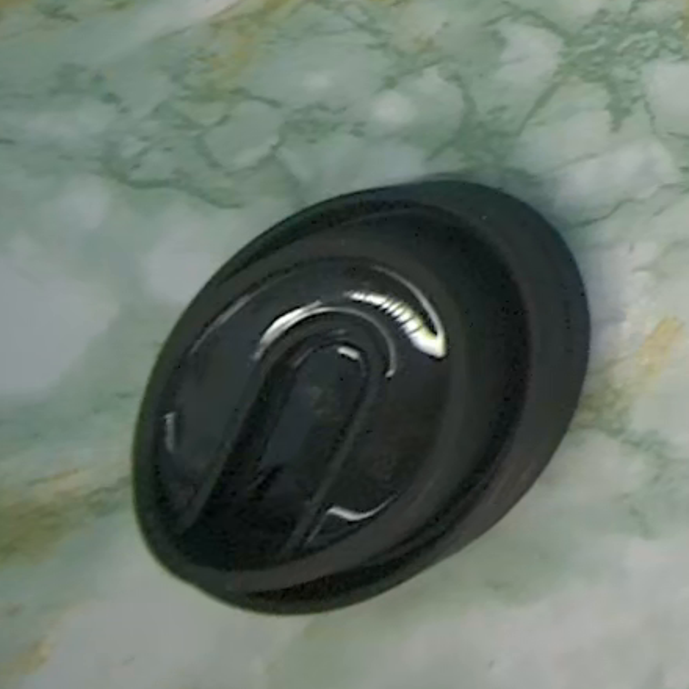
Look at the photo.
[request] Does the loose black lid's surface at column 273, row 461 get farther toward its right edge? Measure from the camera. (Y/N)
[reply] N
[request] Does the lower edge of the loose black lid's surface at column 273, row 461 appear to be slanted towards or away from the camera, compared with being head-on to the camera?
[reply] Away
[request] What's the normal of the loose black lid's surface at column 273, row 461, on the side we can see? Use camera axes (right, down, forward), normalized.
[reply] (-0.52, 0.20, -0.83)
